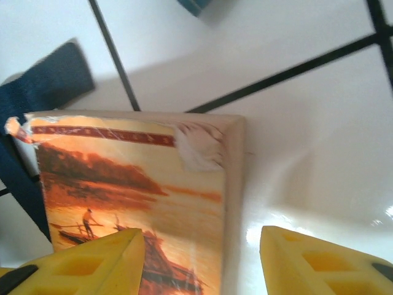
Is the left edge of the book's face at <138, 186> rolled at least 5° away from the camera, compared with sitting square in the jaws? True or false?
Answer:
True.
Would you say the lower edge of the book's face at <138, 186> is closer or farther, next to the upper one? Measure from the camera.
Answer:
Farther.
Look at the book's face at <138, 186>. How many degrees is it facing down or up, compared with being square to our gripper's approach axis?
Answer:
Up by 10°.
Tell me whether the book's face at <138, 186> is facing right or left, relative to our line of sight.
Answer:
Left.
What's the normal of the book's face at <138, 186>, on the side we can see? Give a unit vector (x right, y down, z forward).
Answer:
x=-0.40, y=0.26, z=-0.88
